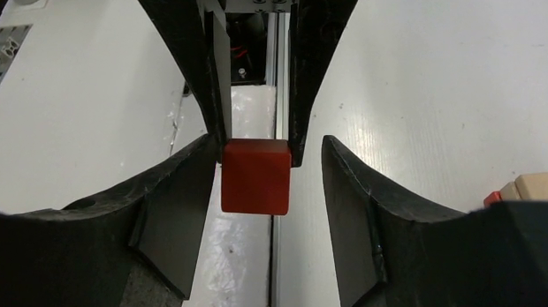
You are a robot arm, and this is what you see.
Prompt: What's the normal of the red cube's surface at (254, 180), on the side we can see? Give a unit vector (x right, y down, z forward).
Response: [-0.01, 0.22, -0.98]

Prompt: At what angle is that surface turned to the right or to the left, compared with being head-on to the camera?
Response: 4° left

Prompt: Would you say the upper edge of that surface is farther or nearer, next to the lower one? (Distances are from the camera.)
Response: Nearer

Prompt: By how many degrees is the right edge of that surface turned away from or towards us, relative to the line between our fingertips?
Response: 1° away

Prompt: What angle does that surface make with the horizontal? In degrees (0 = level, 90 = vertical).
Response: 38°

